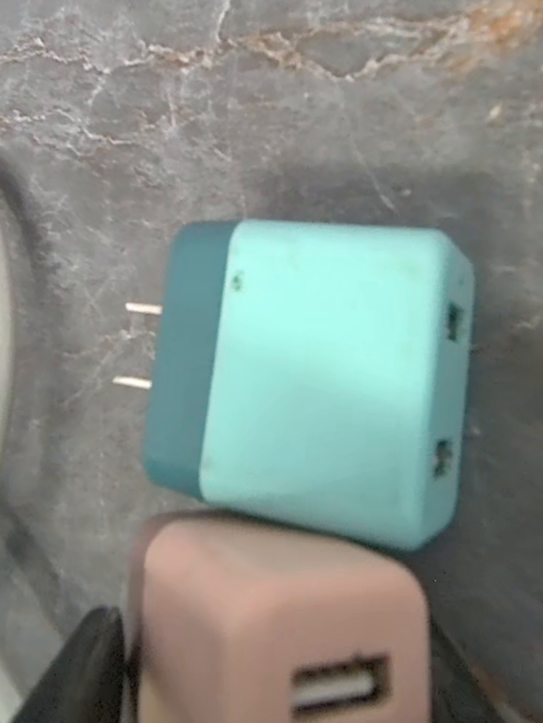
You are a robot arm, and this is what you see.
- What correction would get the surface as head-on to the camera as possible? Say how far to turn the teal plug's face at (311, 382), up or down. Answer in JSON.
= {"turn": "down", "degrees": 2}
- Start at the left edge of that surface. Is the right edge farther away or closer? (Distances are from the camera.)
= Closer.
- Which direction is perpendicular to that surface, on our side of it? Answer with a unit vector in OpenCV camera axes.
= (-0.42, -0.06, -0.90)
